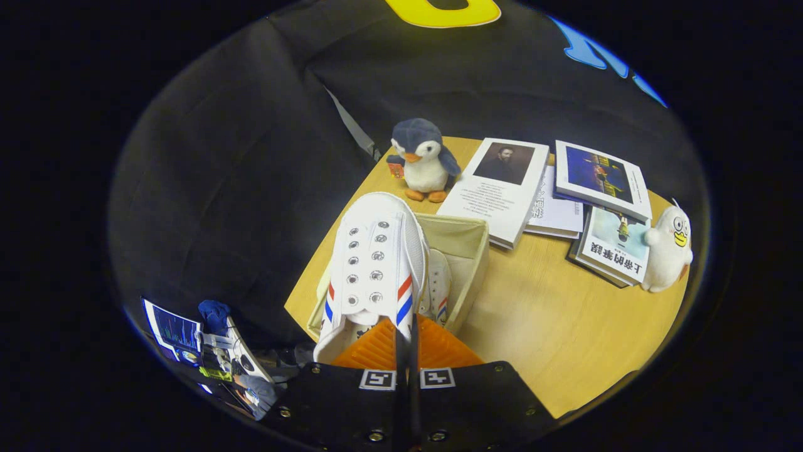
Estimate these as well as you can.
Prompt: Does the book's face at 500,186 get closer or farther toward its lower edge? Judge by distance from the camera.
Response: closer

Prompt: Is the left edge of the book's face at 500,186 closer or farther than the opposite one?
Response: farther

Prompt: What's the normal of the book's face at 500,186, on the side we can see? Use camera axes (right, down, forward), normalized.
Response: (-0.52, -0.49, -0.70)

